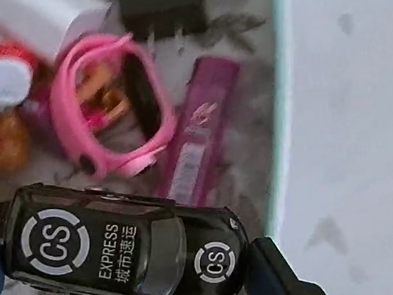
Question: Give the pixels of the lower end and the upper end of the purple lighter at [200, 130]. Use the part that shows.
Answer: [179, 203] and [219, 56]

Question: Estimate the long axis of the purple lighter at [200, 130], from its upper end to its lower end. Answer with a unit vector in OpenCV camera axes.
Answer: x=-0.26, y=0.93, z=-0.25

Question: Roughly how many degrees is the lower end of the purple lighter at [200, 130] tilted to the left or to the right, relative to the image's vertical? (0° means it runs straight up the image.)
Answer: left by 15 deg

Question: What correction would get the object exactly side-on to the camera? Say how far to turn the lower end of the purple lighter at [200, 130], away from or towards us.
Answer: turn it away from us by 18 deg

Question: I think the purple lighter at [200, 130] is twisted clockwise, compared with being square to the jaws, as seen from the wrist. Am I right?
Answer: yes

